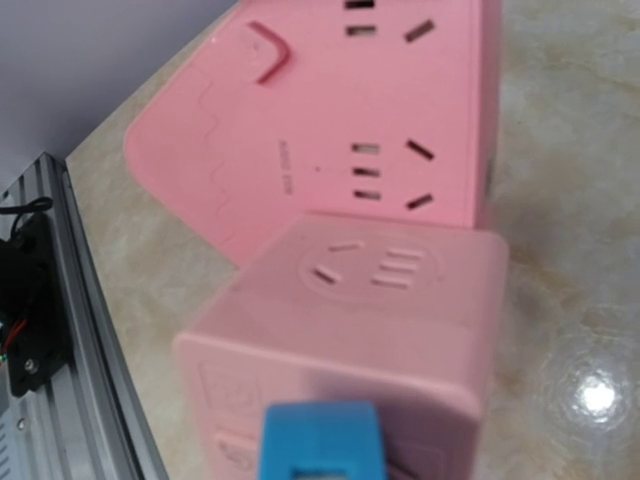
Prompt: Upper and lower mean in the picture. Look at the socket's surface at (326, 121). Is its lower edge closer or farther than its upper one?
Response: Farther.

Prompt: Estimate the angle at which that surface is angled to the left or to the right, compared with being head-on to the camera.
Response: To the left by 25 degrees.

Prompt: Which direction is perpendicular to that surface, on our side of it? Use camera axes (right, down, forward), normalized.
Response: (-0.43, 0.42, -0.80)

